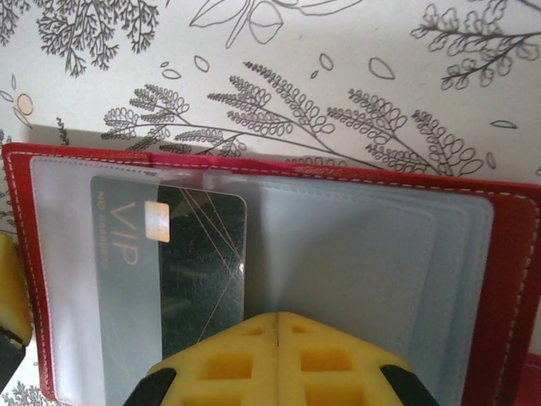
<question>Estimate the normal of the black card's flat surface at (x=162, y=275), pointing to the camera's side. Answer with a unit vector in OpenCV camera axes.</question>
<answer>[-0.38, 0.20, -0.90]</answer>
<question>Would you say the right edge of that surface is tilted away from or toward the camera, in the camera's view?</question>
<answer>toward the camera</answer>
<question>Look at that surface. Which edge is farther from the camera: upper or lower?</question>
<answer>the lower edge</answer>
